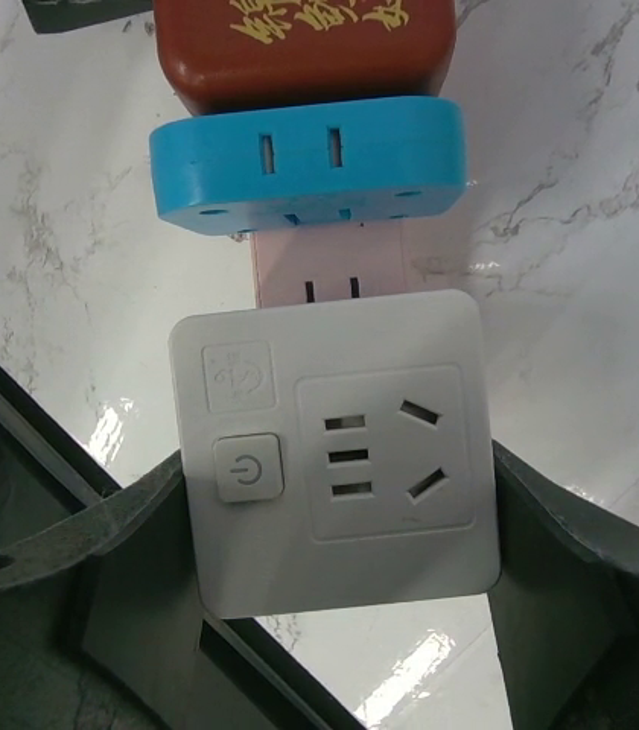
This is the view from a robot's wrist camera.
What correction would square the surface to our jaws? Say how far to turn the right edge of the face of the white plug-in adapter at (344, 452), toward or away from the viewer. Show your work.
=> Normal (right, down, forward): (-0.07, 0.04, -1.00)
Line between the fingertips: (1.00, -0.01, -0.06)
Result: turn it 1° away from the viewer
